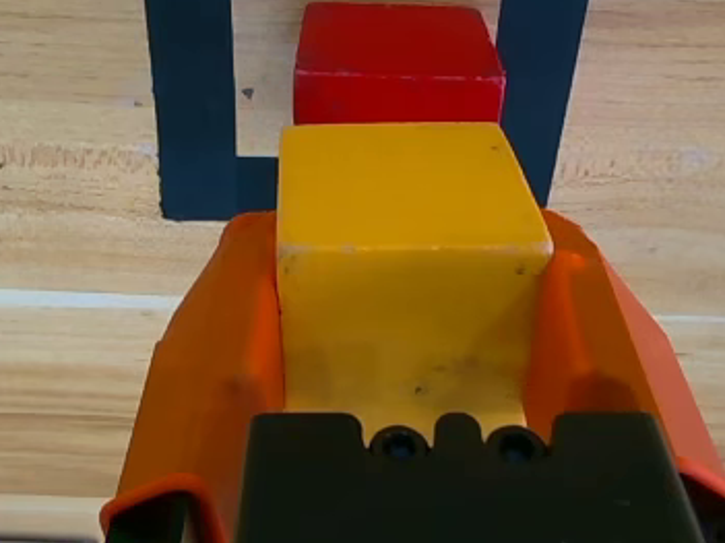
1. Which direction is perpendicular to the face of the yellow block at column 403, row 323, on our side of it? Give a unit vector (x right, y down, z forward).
(0.02, 0.62, -0.79)
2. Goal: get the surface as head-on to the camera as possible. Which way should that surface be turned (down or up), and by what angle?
Turn it 42° up
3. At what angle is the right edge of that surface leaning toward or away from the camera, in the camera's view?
5° away
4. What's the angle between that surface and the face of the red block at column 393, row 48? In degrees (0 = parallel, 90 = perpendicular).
90°
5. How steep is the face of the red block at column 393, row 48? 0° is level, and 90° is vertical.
90°
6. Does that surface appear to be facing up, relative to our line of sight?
Yes
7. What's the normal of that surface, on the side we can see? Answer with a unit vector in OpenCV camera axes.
(0.03, -0.79, -0.62)
